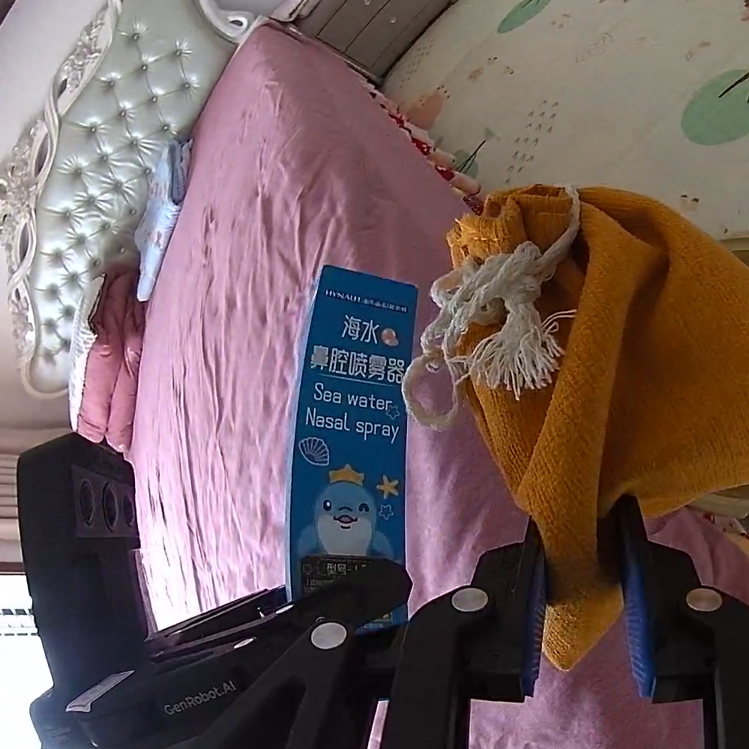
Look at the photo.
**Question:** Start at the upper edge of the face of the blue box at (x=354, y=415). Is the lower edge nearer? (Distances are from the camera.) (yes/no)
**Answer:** Yes

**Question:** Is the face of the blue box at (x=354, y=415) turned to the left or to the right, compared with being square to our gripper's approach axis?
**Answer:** To the right

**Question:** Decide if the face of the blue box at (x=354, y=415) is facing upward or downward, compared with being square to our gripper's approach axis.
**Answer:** Upward

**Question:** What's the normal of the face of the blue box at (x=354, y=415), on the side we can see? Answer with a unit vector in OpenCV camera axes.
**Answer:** [0.08, -0.33, -0.94]

